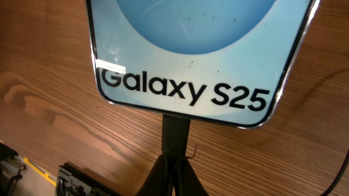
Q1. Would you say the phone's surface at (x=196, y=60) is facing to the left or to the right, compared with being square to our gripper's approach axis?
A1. left

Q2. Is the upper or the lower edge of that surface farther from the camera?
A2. lower

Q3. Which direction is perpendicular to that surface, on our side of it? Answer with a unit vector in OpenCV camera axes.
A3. x=-0.19, y=0.39, z=-0.90

